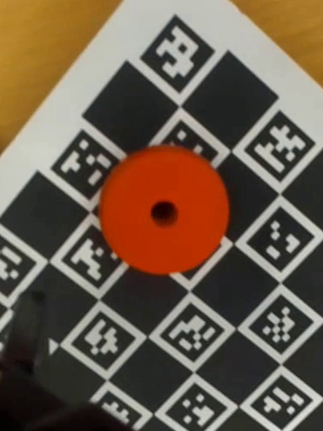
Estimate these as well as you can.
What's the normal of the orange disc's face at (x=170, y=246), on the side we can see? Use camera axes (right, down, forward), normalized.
x=0.10, y=0.26, z=-0.96
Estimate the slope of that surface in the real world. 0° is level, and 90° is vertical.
3 degrees.
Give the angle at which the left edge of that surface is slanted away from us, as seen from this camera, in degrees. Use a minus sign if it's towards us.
-7
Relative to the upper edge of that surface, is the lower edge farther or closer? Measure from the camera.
Farther.
